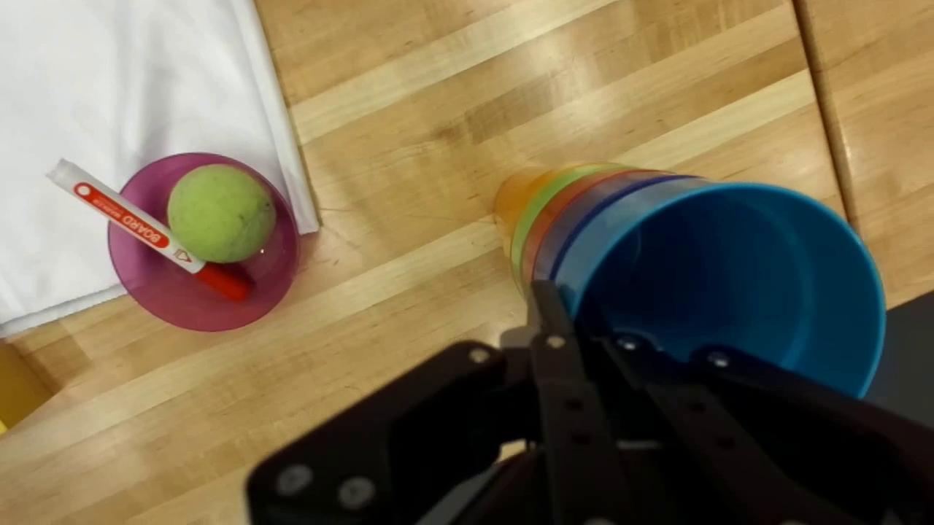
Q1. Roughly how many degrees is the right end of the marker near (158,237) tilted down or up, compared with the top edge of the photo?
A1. Down by 35 deg

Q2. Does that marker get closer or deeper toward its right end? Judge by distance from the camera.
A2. Deeper

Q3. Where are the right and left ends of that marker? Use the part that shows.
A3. (245,298) and (55,166)

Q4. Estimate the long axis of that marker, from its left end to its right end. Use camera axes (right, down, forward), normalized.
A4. [0.52, 0.59, 0.62]

